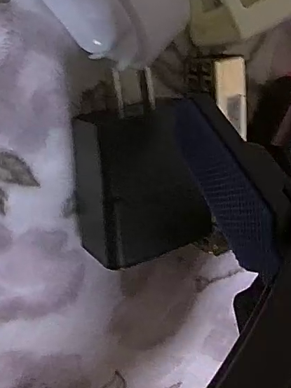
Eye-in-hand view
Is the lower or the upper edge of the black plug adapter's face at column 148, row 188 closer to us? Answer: upper
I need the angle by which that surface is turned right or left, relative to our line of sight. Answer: right by 30°
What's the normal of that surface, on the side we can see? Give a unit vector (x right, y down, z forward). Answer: [0.49, 0.20, -0.85]
